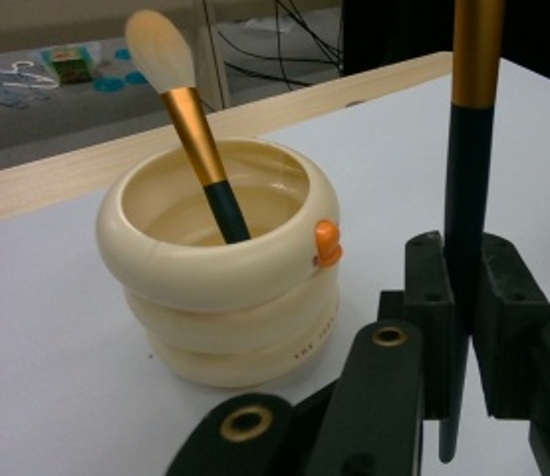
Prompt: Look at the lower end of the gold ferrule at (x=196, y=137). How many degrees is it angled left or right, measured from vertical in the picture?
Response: Right by 23°

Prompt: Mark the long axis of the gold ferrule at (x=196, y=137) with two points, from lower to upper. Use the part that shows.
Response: (x=215, y=182) and (x=176, y=88)

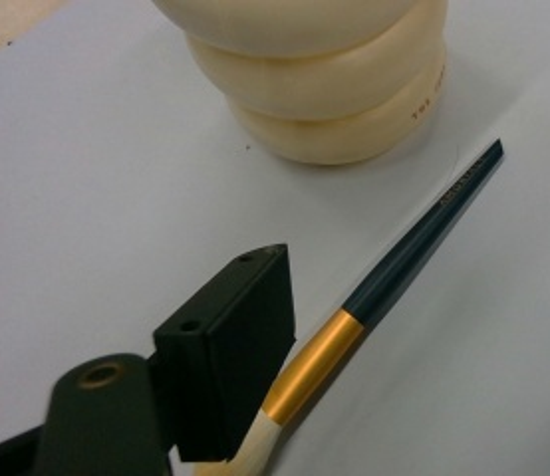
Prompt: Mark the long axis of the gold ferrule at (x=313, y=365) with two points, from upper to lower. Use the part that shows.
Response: (x=354, y=318) and (x=268, y=416)

